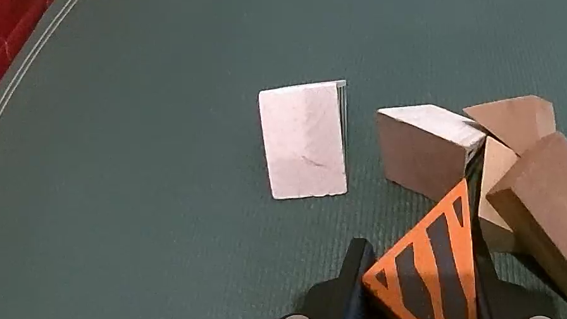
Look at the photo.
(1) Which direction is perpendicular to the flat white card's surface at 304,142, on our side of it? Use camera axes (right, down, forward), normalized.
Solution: x=-0.24, y=0.22, z=-0.95
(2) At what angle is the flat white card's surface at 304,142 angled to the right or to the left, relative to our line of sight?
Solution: to the left by 11°
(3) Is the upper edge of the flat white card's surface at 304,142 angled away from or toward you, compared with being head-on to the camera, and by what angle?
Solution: toward me by 10°
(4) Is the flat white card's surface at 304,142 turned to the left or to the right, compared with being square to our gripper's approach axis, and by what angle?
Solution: to the right by 4°
